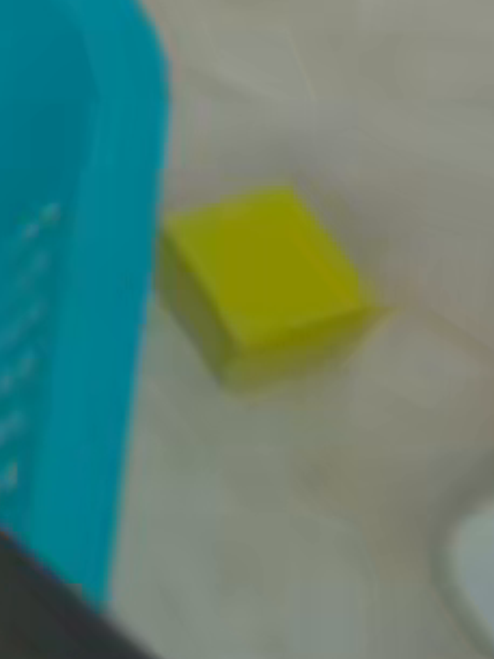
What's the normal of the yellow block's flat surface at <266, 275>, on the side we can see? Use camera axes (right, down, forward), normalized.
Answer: (0.11, -0.31, -0.95)
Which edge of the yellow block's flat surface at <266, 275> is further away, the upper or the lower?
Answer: upper
